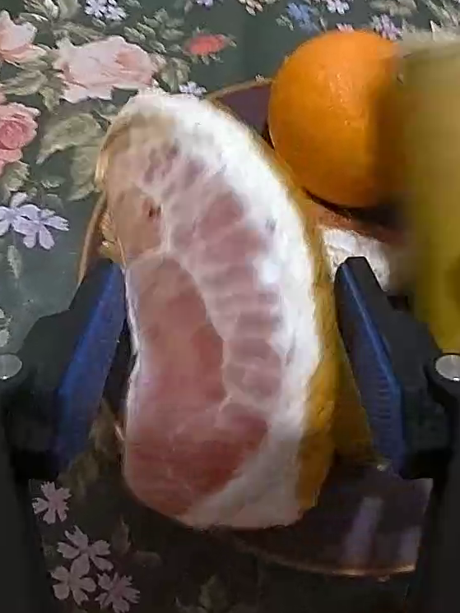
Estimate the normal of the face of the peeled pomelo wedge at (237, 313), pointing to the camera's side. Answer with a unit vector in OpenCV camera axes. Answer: (-0.39, -0.03, -0.92)
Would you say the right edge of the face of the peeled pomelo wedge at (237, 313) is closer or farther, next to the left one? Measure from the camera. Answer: closer
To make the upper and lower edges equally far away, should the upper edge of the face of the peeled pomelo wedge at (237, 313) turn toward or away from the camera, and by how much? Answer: turn it 1° toward the camera
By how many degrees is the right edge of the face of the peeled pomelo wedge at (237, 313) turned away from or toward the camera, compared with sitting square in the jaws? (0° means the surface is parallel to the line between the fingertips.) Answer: 23° toward
